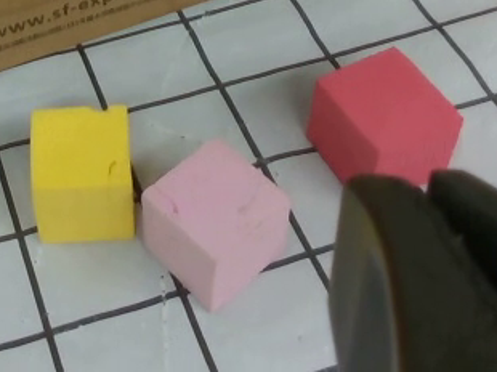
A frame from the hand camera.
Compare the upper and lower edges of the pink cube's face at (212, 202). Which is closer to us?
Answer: lower
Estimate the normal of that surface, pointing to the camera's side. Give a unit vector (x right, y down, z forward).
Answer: x=0.08, y=-0.54, z=-0.84
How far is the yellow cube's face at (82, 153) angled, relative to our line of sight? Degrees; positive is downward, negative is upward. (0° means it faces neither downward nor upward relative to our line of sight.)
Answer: -34
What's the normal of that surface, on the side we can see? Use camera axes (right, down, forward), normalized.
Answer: x=0.09, y=-0.54, z=-0.84
